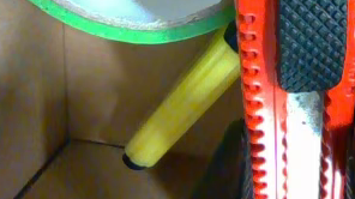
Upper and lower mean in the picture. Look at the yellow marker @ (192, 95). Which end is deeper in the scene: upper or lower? Lower
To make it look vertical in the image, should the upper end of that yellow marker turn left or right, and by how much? Turn it 39° left
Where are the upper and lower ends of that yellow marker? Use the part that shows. (244, 31) and (132, 169)
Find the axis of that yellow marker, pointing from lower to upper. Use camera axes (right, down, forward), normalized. [0.43, -0.56, -0.71]
